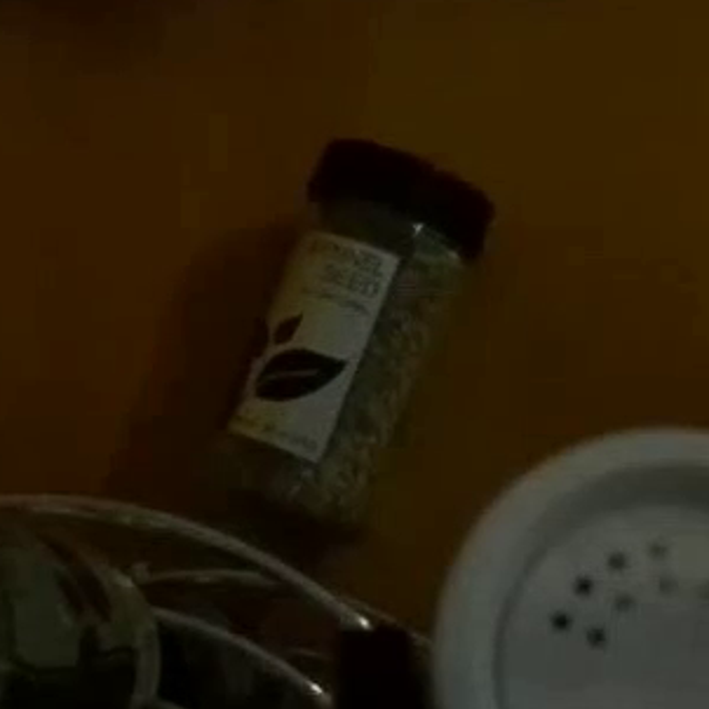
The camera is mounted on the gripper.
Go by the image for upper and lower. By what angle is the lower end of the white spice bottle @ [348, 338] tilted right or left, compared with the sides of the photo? 20° left
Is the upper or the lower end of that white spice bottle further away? upper
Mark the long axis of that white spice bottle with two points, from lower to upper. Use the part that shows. [284, 517] and [413, 155]
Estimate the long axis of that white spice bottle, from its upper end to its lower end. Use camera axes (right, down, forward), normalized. x=-0.33, y=0.93, z=-0.16
